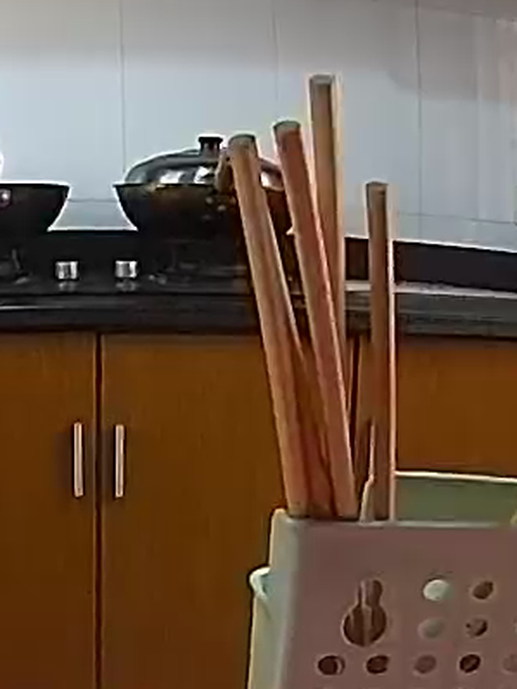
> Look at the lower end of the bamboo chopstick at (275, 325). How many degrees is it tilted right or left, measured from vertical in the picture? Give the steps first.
Ends: lower (303, 517); upper (240, 135)
Result: 9° right
